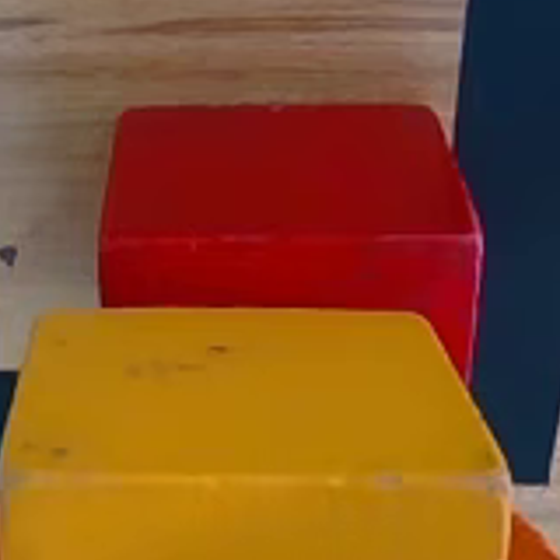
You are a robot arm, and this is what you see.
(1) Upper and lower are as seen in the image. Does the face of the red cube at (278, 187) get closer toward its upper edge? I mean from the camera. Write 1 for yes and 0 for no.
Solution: 0
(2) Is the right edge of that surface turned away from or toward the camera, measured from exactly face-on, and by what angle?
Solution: 1 degree away
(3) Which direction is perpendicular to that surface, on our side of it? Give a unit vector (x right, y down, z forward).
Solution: [0.01, -0.91, -0.41]
